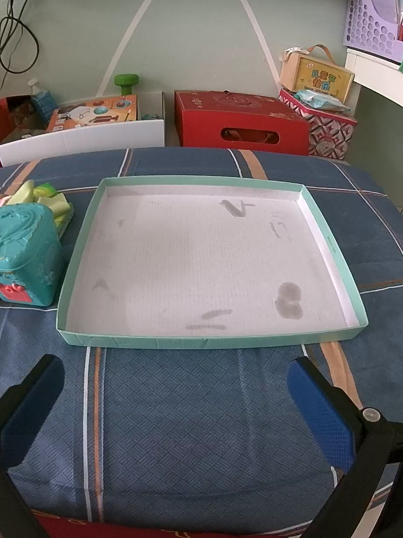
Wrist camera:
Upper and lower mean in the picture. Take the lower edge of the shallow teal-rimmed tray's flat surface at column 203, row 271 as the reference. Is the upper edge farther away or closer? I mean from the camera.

farther away

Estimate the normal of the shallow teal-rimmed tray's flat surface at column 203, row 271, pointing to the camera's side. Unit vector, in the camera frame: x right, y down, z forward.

x=0.08, y=-0.63, z=-0.77

